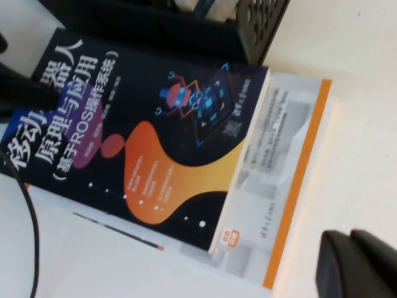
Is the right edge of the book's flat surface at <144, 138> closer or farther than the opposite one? Closer.
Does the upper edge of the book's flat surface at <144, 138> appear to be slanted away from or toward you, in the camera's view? Away.
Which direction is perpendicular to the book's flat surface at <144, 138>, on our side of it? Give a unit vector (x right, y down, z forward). [-0.27, -0.28, -0.92]
